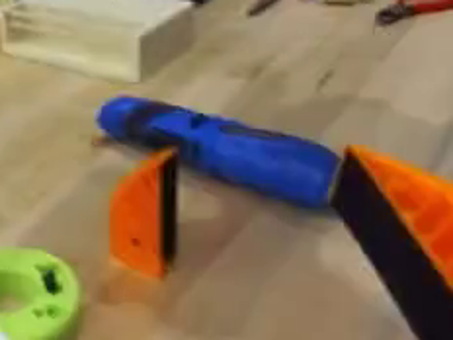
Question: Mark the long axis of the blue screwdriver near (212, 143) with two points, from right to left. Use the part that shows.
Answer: (333, 184) and (100, 105)

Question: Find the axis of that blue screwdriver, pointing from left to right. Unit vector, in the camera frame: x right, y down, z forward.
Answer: [0.83, 0.30, -0.47]

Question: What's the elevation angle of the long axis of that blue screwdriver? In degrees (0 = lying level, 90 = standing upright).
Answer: 2 degrees

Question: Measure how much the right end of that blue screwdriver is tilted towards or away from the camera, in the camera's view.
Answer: towards by 30 degrees

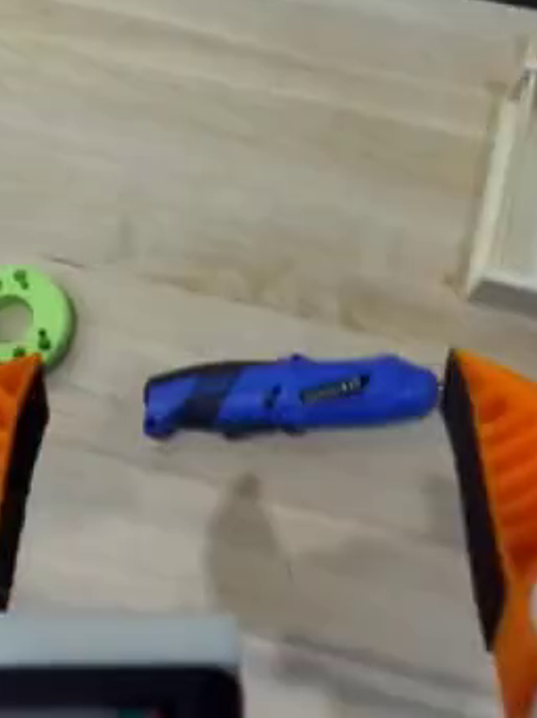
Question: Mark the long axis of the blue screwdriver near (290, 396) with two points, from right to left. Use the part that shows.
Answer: (440, 391) and (144, 402)

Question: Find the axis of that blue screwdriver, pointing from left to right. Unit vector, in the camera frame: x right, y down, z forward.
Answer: [1.00, -0.04, -0.01]

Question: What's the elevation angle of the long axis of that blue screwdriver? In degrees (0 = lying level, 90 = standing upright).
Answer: 3 degrees

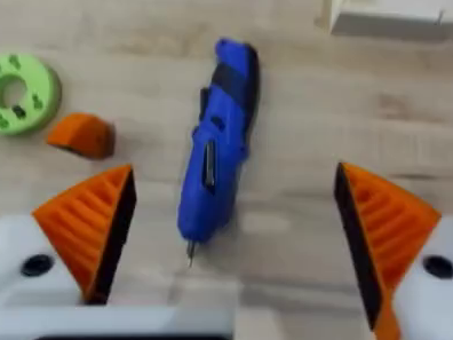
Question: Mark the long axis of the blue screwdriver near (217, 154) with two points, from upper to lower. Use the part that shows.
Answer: (242, 42) and (191, 266)

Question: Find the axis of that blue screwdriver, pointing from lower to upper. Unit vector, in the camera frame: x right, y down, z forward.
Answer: [0.21, -0.96, 0.16]

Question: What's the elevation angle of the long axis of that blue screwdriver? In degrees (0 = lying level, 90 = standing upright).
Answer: 3 degrees

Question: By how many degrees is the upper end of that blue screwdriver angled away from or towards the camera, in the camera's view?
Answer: away by 12 degrees

